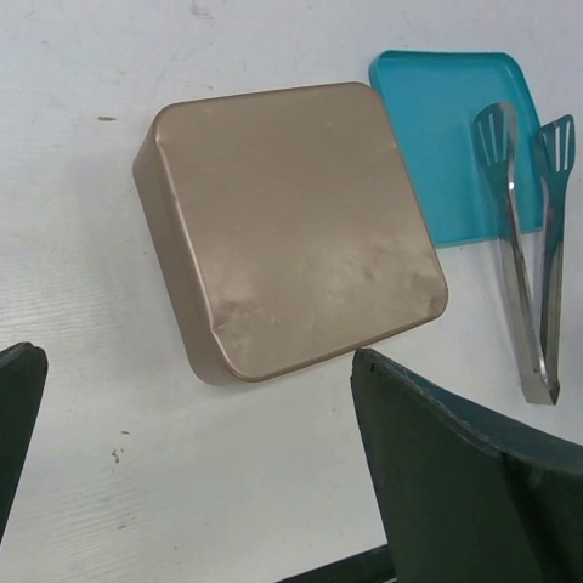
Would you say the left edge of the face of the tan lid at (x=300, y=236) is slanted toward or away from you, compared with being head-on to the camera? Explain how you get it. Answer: Normal (right, down, forward): (0.46, -0.21, -0.86)
Result: Toward
